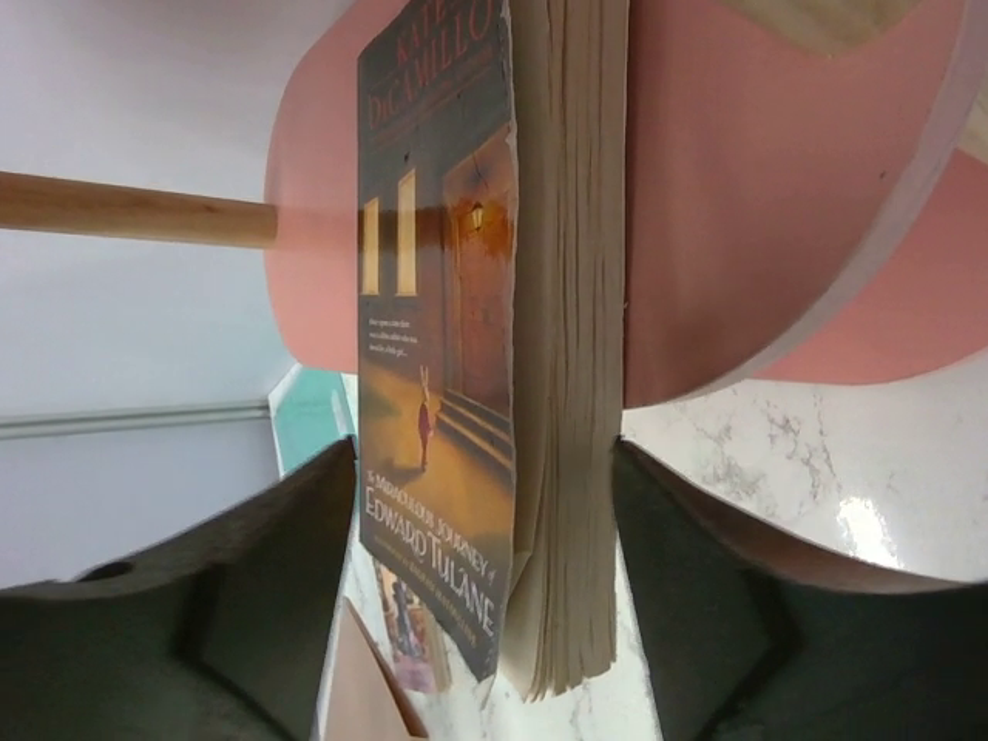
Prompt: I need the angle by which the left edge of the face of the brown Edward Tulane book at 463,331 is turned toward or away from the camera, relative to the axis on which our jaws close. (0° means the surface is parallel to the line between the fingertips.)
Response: 60 degrees away

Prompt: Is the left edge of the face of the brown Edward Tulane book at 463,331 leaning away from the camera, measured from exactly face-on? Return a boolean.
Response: true

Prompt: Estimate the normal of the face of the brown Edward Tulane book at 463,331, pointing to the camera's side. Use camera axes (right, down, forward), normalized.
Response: x=-0.86, y=0.03, z=-0.50

